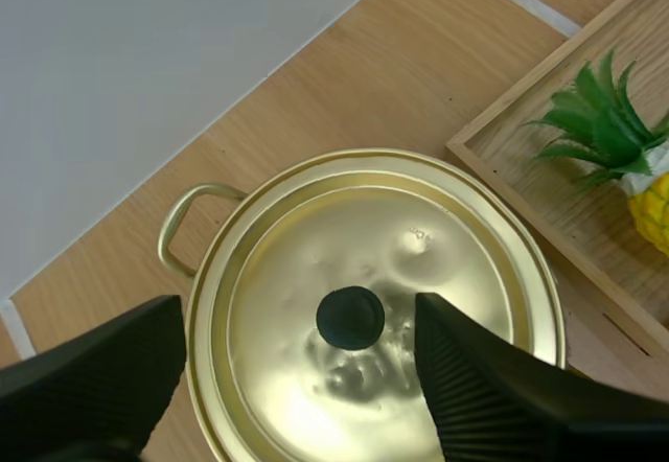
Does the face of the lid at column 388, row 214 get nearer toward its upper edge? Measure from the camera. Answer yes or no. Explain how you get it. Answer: Normal (right, down, forward): x=-0.24, y=-0.24, z=-0.94
Result: No.
